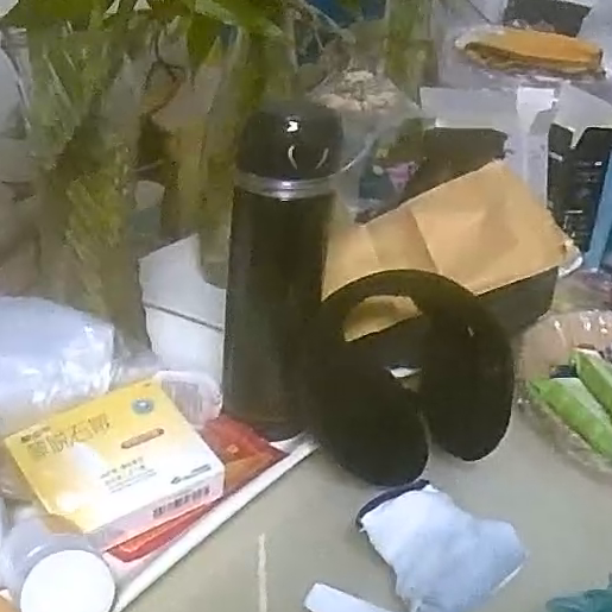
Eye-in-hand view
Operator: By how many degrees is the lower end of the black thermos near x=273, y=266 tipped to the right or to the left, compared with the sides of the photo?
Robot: To the left by 7 deg.
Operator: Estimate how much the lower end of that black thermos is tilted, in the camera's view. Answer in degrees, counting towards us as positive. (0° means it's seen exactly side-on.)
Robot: -25
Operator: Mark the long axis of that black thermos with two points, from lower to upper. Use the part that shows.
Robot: x=255, y=436 and x=296, y=99
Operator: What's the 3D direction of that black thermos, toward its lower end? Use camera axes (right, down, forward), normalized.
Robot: [-0.11, 0.89, 0.44]
